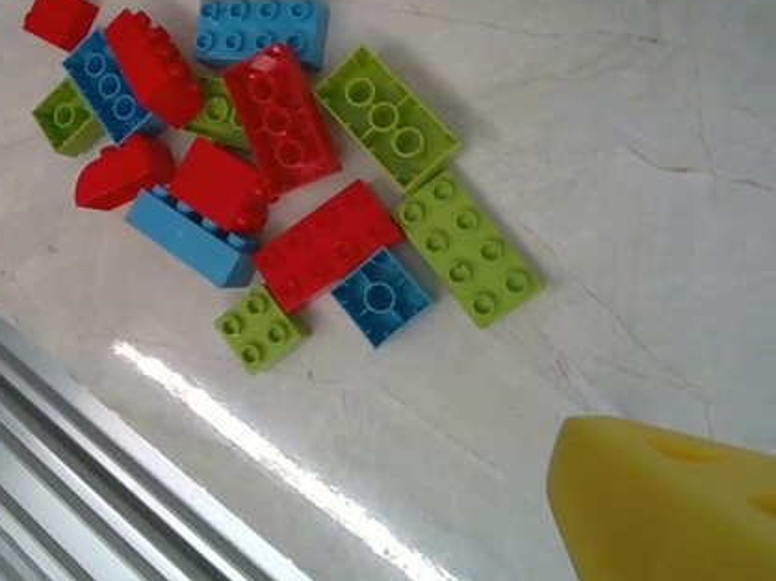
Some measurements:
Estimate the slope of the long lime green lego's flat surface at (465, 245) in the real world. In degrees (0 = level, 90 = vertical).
2°
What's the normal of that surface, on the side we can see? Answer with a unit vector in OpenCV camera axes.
[-0.17, -0.01, -0.99]
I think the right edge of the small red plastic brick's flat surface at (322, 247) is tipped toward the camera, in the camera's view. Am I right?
Yes
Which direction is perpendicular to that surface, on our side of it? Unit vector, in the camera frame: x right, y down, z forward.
[-0.18, 0.02, -0.98]
